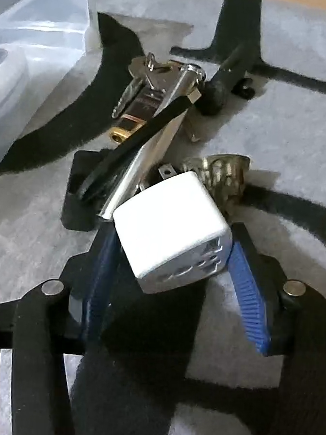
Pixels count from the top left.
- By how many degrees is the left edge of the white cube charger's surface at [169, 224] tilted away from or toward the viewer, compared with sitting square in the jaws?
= 10° away
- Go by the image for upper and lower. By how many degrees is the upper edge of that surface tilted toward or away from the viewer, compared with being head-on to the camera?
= 26° away
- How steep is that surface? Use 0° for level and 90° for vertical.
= 11°
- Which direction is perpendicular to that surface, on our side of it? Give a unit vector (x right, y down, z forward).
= [-0.19, -0.45, -0.87]
